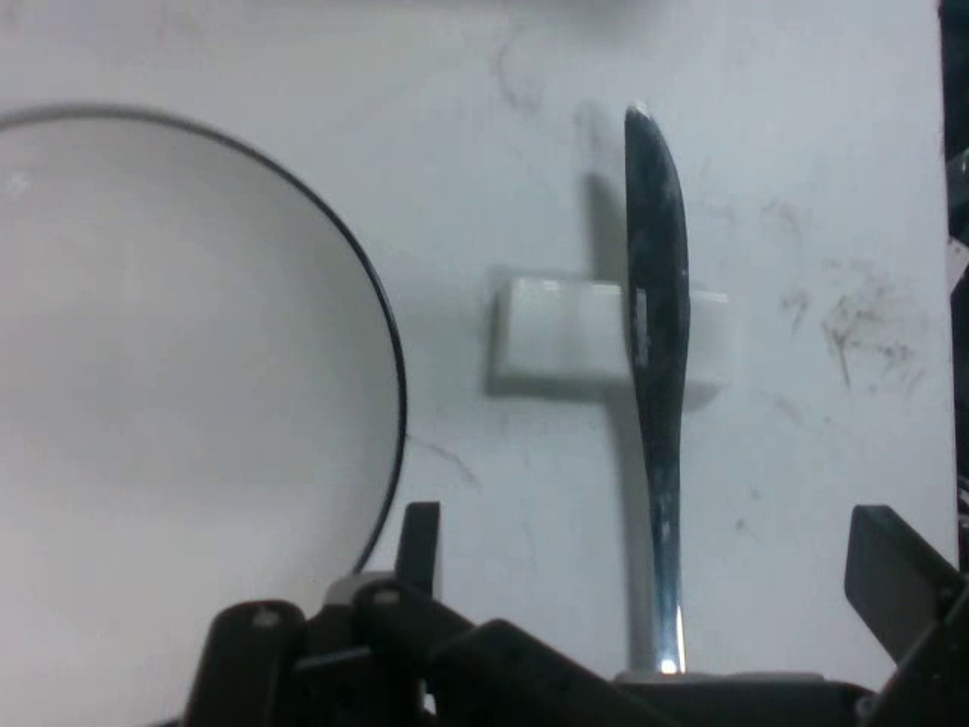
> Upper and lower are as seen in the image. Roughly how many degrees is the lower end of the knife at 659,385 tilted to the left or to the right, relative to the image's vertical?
to the right by 2 deg
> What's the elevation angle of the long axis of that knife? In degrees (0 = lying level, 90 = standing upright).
10 deg
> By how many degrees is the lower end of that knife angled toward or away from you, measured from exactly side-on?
away from me by 1 deg
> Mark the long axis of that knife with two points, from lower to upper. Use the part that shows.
670,673 and 651,103
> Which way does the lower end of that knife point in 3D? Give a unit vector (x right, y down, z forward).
x=0.03, y=1.00, z=-0.01
